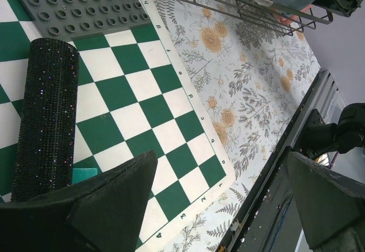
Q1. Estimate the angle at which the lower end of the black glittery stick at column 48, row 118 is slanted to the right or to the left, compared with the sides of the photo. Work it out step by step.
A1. Ends: lower column 40, row 199; upper column 57, row 39
Result: to the left by 6 degrees

